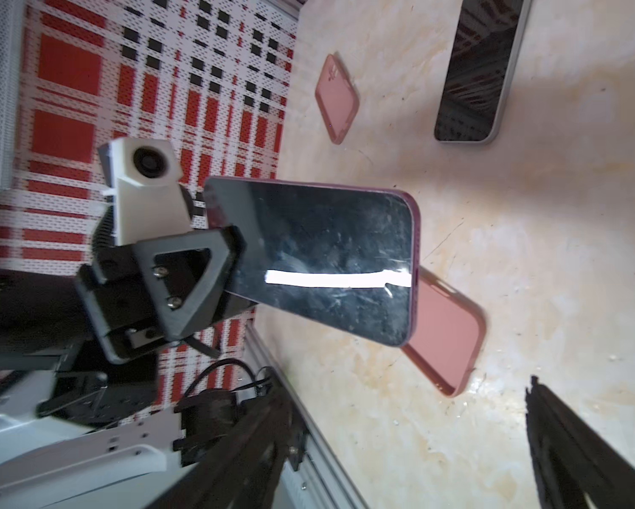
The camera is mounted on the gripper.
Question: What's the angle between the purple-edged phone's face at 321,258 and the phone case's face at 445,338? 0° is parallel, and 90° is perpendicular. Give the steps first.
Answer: Normal (right, down, forward): (-0.69, 0.20, -0.69)
Other normal: (-0.91, -0.08, -0.42)
Result: 26°

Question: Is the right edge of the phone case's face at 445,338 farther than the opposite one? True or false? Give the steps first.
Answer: Normal (right, down, forward): (-0.91, -0.08, -0.42)
Result: False

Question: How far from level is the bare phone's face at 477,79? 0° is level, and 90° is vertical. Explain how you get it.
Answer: Normal (right, down, forward): (-0.92, -0.06, -0.39)
Up: (-0.90, -0.08, -0.42)
Result: 2°

